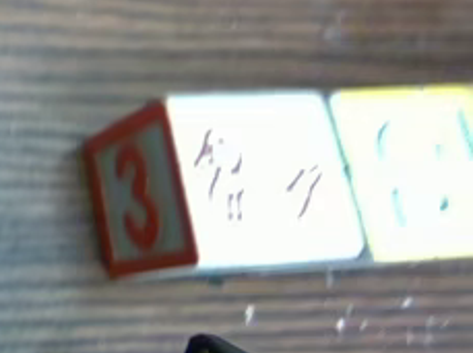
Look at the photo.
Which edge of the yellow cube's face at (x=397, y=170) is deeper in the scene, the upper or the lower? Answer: Upper
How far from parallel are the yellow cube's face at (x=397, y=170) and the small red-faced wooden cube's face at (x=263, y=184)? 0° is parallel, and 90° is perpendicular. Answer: 2°
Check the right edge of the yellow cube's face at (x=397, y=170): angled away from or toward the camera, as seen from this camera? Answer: Away
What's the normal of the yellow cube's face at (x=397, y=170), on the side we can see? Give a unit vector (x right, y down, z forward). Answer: (0.60, -0.22, -0.77)
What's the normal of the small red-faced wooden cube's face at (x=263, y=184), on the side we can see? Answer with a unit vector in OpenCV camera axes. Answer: (0.59, -0.20, -0.78)
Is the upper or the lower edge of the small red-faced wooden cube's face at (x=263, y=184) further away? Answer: Upper
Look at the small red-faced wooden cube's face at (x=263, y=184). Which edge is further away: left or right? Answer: Right
